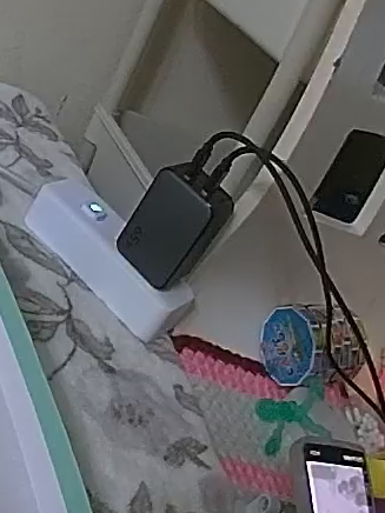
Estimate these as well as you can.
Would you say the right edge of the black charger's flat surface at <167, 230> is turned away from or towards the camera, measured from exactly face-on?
towards
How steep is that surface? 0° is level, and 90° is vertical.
89 degrees
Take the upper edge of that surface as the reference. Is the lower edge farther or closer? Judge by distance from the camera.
farther
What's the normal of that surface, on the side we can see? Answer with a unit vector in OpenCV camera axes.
x=-0.41, y=0.23, z=-0.89
